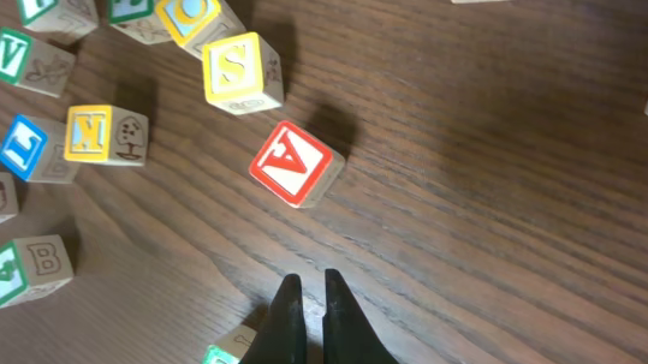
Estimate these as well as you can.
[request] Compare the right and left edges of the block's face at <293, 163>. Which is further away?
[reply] the left edge
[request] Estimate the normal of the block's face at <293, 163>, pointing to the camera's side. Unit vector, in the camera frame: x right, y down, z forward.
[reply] [-0.25, -0.05, -0.97]
